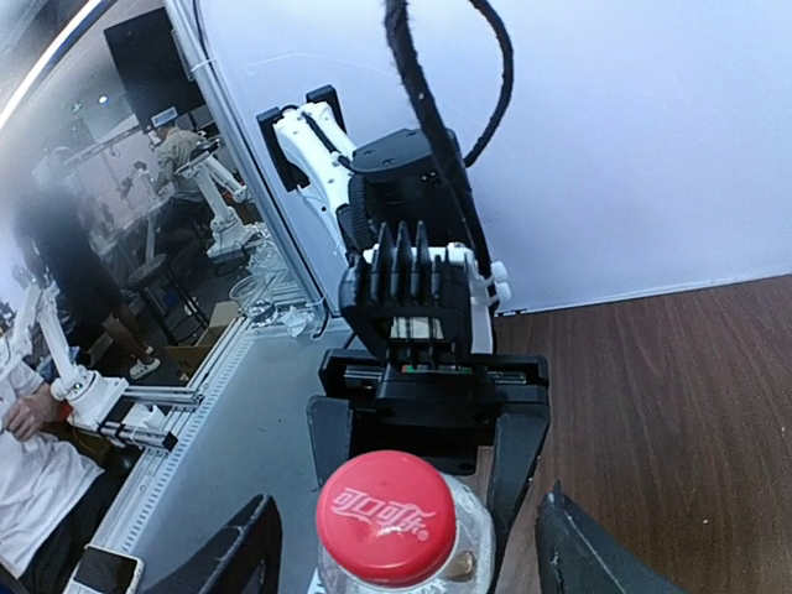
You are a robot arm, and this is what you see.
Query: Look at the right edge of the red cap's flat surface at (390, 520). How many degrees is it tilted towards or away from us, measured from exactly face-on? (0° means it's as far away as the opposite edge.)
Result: 7° towards
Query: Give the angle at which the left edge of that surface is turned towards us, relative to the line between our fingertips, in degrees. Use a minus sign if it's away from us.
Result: -4
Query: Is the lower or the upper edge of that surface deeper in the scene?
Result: Upper
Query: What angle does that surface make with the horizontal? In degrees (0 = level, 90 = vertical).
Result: 19°
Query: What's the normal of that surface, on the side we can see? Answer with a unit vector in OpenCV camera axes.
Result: [-0.10, -0.65, -0.75]
